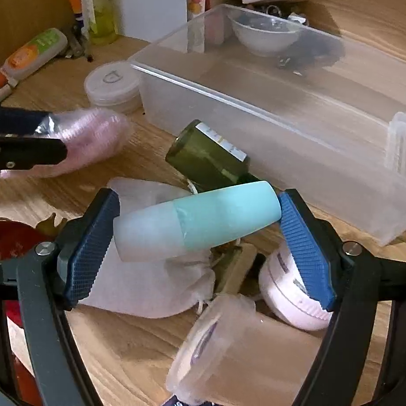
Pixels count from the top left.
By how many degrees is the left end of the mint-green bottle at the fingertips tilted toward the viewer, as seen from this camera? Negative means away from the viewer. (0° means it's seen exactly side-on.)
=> 9
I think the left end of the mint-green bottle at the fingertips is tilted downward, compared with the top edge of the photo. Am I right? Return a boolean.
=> True
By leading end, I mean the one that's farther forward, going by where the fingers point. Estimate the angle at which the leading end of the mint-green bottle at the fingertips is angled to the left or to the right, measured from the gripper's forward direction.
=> Right by 74 degrees.
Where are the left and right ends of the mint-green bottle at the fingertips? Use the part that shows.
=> column 114, row 243 and column 277, row 197
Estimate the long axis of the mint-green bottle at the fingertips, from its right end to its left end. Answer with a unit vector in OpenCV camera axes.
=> (-0.95, 0.26, -0.18)
